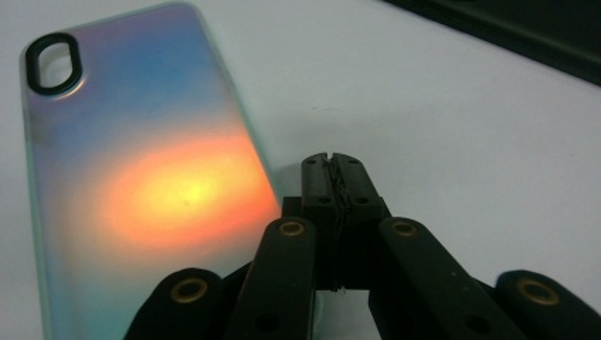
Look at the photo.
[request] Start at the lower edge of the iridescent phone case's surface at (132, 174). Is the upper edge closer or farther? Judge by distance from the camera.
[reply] farther
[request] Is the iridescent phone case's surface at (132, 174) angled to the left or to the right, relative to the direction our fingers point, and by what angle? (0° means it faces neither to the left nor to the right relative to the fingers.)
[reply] right by 4 deg
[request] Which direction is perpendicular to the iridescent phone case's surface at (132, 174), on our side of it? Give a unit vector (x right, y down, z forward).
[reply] [0.05, -0.38, -0.93]
